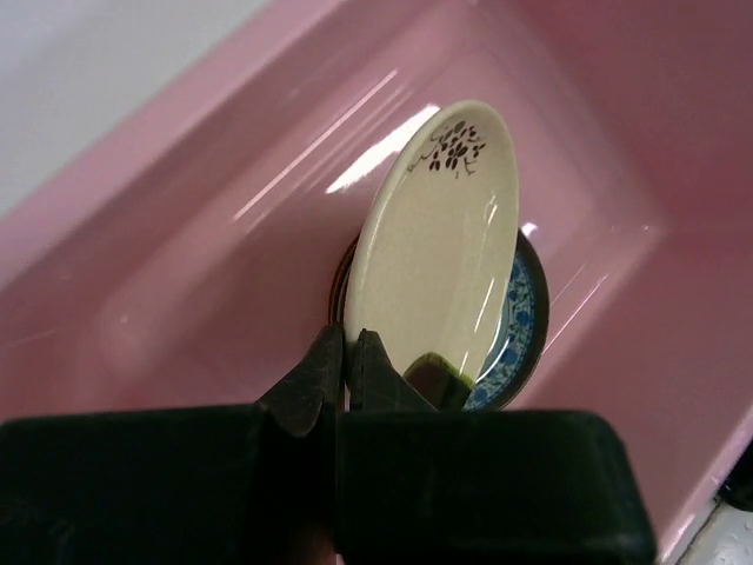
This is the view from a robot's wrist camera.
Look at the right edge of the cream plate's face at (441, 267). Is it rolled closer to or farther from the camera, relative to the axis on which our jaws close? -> farther
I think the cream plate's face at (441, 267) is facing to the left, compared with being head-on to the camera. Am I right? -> no
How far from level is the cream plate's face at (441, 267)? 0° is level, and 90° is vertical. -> 22°
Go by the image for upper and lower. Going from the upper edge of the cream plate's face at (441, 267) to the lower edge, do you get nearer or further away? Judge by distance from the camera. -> further away
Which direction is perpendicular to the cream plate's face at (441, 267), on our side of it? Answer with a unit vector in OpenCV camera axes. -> [0.59, 0.23, -0.77]
